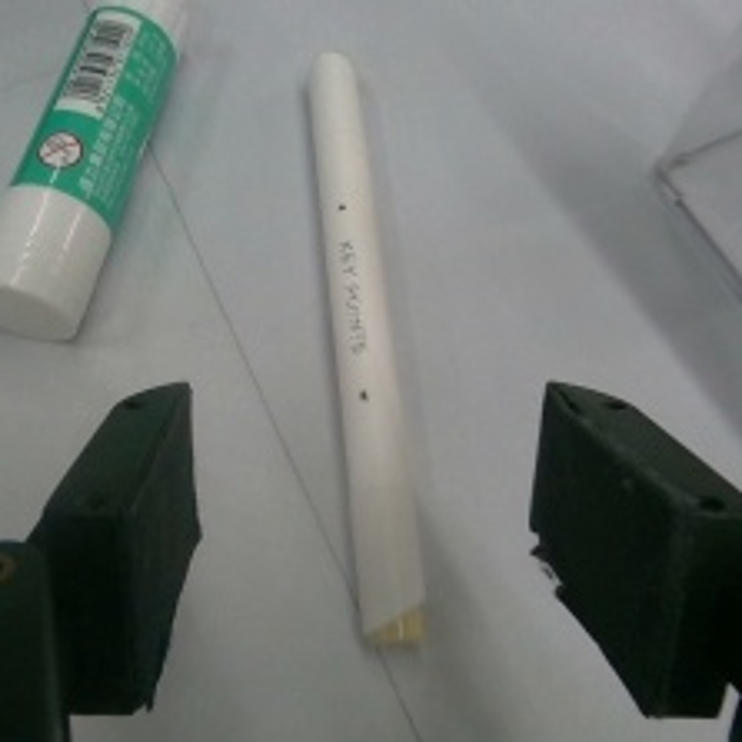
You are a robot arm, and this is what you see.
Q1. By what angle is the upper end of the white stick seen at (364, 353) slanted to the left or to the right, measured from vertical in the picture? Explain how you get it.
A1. Ends: upper (329, 54); lower (398, 642)
Result: 7 degrees to the left

